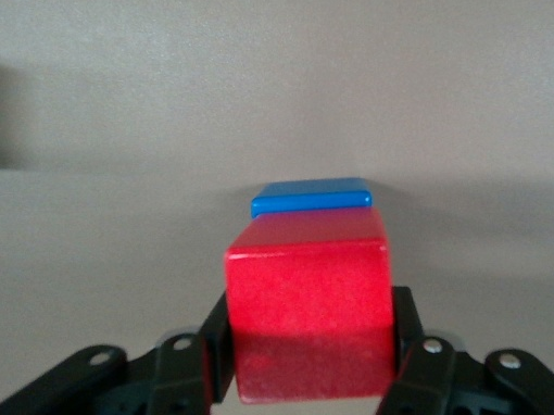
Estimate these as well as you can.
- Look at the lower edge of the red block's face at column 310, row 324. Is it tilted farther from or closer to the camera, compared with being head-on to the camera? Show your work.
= Normal (right, down, forward): x=-0.16, y=0.15, z=-0.98
Result: Farther.
